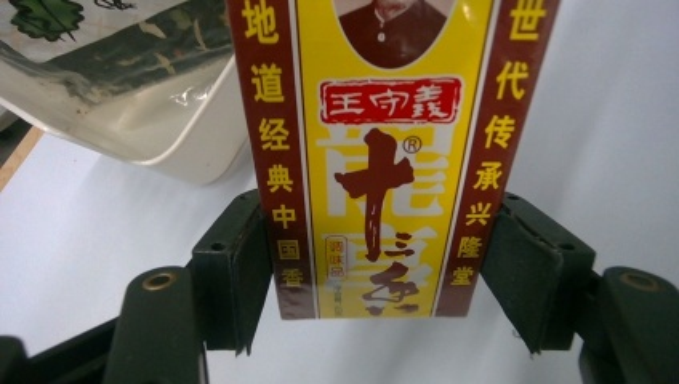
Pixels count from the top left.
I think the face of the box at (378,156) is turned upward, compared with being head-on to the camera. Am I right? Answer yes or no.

no

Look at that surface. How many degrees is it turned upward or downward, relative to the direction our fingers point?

down by 14 degrees

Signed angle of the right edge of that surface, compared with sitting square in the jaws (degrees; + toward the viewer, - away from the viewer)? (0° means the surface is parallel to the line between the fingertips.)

1

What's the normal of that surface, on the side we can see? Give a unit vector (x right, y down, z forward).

(-0.02, 0.52, -0.86)

